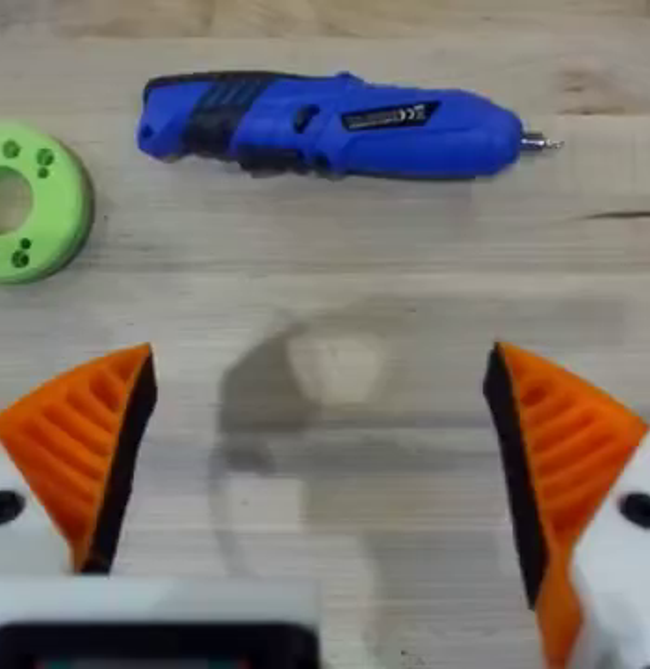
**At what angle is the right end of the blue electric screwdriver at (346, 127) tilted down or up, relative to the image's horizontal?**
Down by 4°

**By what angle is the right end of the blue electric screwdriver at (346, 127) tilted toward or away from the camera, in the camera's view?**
0°

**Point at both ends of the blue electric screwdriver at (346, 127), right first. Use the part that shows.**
(559, 144) and (138, 112)

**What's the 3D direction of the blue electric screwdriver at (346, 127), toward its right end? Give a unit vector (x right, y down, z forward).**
(1.00, 0.09, 0.00)

